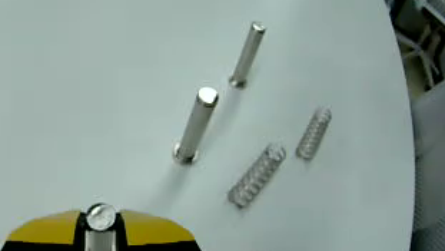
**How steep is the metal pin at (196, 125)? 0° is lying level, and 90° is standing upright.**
89°

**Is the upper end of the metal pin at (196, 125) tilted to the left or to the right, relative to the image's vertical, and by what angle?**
right by 21°

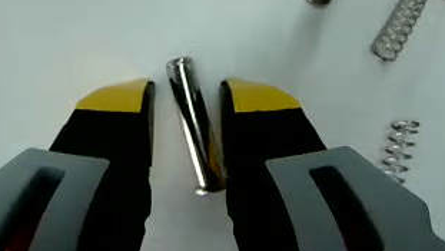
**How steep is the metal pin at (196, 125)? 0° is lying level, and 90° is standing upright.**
0°

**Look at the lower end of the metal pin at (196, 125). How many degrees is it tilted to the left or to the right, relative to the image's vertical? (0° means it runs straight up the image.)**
right by 16°

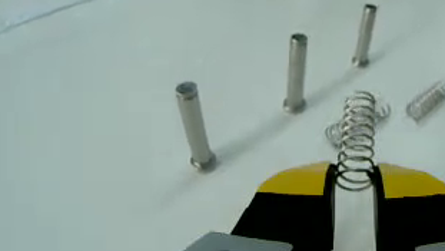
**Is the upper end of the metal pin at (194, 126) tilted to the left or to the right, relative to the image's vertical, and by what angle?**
left by 14°

